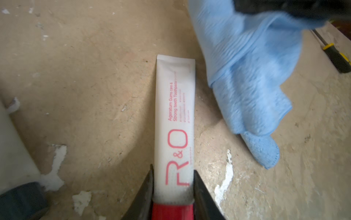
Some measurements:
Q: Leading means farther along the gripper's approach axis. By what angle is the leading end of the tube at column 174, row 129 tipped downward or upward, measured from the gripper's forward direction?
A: 30 degrees up
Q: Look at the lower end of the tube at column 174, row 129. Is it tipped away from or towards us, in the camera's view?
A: towards
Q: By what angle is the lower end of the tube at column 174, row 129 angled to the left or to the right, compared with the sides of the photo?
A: 1 degree right
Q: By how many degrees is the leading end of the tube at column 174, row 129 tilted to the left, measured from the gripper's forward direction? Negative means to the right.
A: 1
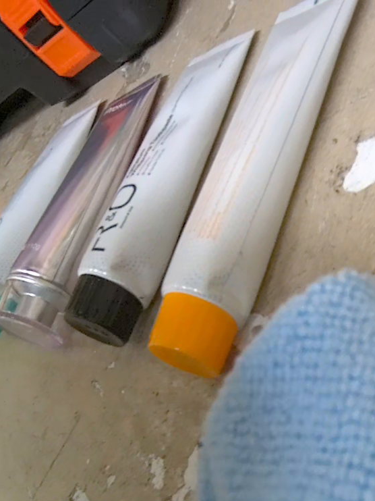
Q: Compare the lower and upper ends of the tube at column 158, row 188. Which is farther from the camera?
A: upper
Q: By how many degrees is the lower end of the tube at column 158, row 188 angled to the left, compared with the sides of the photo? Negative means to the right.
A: 25
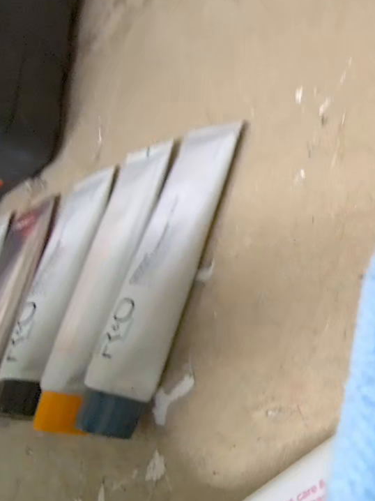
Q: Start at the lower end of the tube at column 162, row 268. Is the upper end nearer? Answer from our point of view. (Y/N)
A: N
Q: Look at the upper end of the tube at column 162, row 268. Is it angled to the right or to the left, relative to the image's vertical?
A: right
